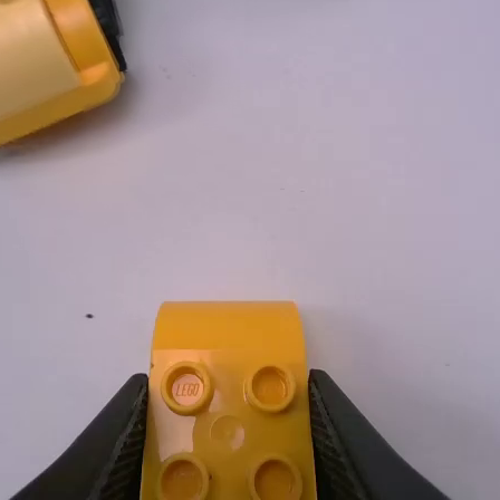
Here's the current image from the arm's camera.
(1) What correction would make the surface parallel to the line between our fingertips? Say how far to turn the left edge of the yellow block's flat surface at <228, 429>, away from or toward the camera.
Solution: Turn it toward the camera by 1 degree.
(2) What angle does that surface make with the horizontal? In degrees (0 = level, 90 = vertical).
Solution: 5 degrees.
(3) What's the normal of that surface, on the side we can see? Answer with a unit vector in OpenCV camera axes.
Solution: [0.02, -0.40, -0.92]
